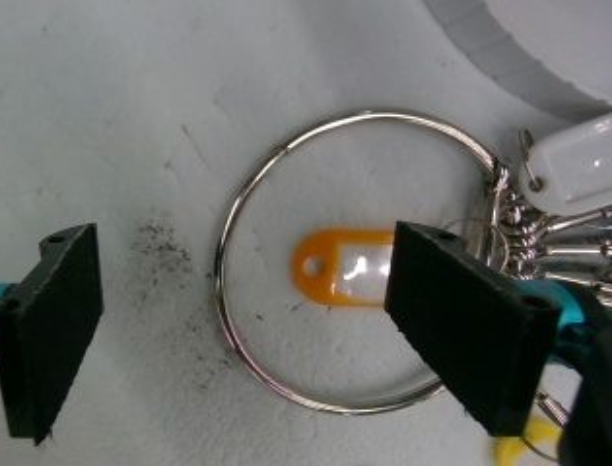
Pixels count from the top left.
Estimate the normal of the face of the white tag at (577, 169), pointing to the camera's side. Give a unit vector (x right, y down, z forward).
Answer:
[0.05, 0.17, -0.98]
